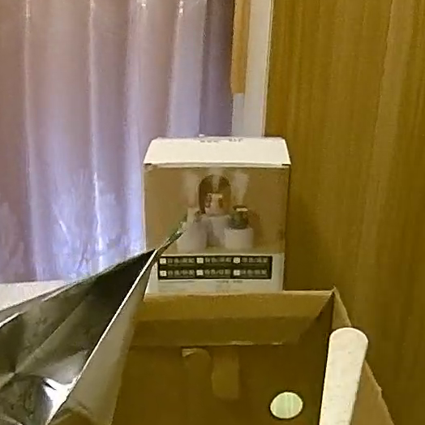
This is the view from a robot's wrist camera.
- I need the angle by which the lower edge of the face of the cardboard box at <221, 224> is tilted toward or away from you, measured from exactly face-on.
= 19° away
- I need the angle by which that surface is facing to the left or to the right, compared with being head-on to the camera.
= 1° left
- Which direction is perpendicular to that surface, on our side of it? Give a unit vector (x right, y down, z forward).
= x=-0.02, y=0.30, z=-0.95
